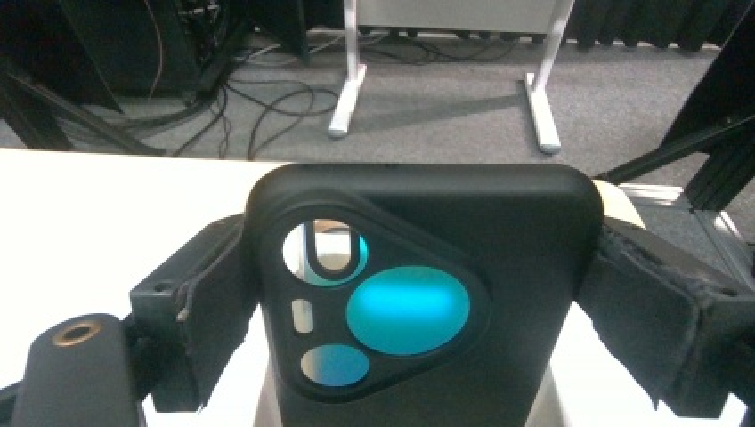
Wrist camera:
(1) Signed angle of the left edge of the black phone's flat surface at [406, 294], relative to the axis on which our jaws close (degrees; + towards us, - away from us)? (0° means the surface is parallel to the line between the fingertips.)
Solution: 2
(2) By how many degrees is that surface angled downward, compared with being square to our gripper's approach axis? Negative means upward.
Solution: 4
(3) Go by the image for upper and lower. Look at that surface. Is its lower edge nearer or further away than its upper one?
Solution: Further away
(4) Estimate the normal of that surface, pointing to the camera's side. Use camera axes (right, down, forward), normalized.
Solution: [0.03, 0.38, -0.92]
